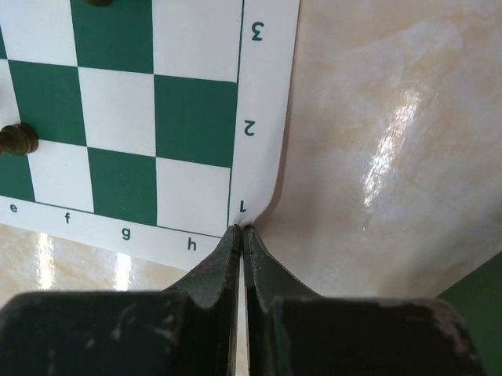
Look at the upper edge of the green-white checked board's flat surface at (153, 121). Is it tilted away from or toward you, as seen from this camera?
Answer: Toward me.
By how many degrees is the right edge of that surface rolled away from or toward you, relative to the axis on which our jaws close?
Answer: 13° toward me.
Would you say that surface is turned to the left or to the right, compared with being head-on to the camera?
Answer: To the left.
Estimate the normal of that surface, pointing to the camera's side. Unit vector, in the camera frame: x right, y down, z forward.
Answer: x=-0.21, y=0.35, z=-0.91
